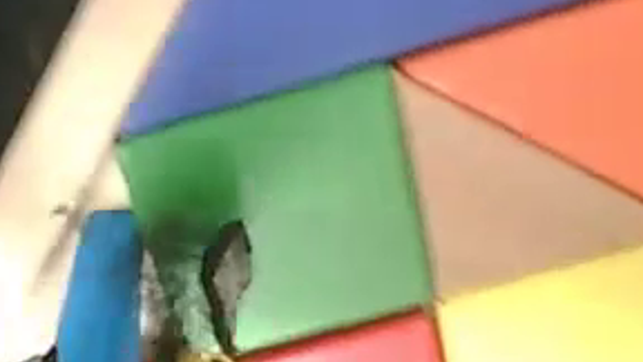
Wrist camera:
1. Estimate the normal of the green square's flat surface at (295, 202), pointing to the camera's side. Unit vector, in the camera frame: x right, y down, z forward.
x=0.19, y=0.43, z=-0.88
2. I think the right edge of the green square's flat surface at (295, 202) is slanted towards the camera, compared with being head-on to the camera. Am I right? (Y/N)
N
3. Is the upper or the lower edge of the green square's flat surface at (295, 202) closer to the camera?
the upper edge
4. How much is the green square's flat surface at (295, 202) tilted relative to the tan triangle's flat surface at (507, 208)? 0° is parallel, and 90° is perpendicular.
1°
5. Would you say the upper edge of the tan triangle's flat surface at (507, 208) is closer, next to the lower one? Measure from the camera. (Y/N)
Y
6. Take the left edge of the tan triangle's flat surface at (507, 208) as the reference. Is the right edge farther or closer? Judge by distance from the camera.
farther
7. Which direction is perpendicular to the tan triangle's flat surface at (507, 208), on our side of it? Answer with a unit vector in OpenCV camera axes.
x=0.20, y=0.43, z=-0.88
